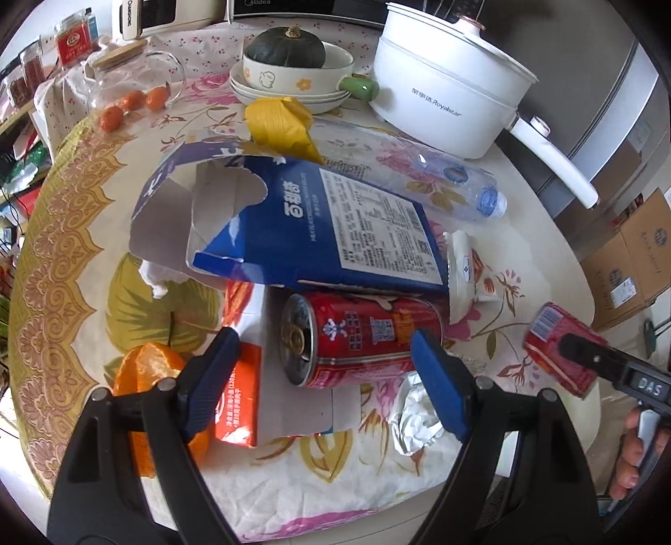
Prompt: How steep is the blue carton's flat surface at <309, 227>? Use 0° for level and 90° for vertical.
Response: 21°

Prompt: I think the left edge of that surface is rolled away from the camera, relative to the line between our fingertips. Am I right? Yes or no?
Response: no

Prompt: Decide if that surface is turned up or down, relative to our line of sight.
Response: up

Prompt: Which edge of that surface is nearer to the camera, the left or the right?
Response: left

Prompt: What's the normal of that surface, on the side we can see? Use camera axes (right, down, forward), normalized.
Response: [0.53, -0.45, -0.72]

